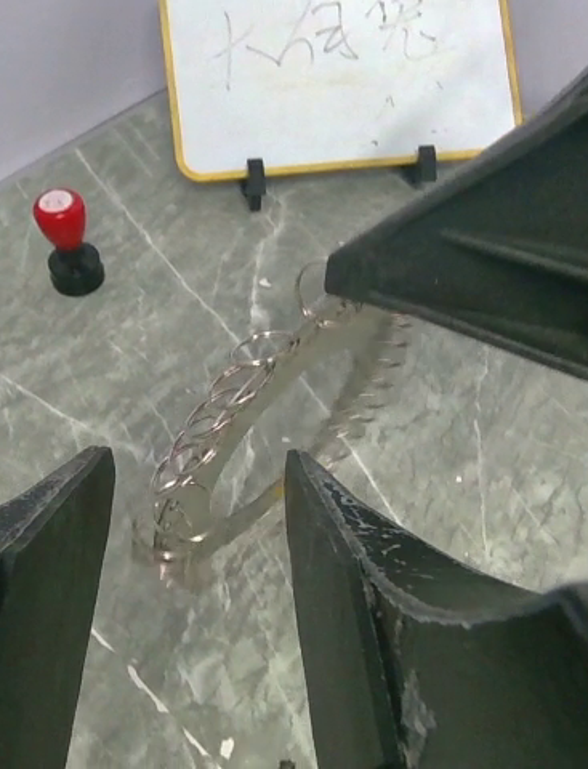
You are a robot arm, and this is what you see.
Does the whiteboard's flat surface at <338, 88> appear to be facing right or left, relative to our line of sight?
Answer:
Right
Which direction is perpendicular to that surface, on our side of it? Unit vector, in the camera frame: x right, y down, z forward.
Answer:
[0.15, -0.05, -0.99]
